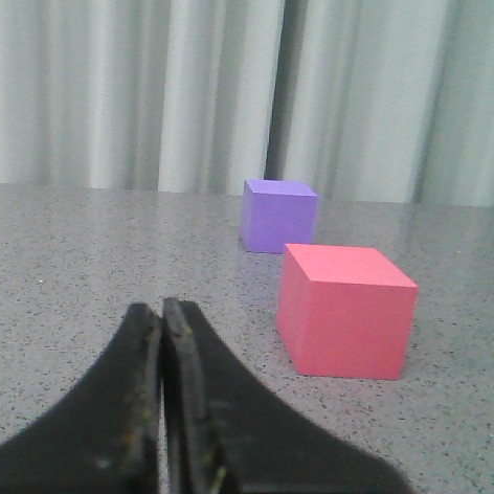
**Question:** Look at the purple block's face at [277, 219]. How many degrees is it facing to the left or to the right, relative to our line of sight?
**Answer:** 11° right

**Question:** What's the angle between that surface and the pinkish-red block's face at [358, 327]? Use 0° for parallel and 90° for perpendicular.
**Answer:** 1°

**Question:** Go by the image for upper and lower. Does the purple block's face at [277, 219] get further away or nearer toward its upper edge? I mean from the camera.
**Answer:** nearer

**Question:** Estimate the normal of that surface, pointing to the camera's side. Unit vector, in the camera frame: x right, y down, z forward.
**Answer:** [0.13, 0.36, -0.92]

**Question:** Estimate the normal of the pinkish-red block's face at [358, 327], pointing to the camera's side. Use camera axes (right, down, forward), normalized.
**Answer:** [0.14, 0.35, -0.92]

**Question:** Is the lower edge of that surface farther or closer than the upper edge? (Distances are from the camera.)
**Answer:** farther

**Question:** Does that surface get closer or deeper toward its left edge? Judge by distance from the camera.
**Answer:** closer

